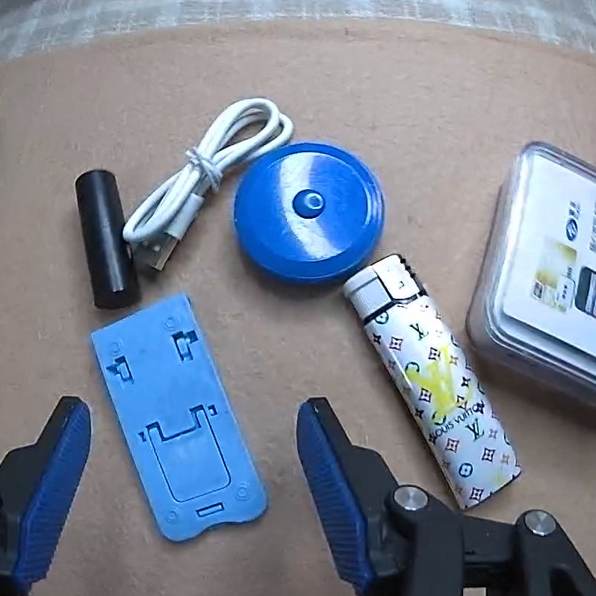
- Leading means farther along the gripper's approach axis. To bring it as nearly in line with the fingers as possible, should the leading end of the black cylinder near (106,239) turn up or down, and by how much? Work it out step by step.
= Ends: upper (93,169); lower (120,308)
Axis, lower to upper (right, down, forward): (-0.31, -0.92, 0.23)
Fingers: (-0.22, -0.28, 0.94)
Result: turn it 56 deg down
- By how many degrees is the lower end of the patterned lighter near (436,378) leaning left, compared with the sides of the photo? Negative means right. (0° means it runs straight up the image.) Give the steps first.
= Ends: lower (493,494); upper (369,265)
Result: -28
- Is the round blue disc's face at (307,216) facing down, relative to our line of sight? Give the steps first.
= Normal (right, down, forward): (-0.05, -0.22, -0.97)
Result: no
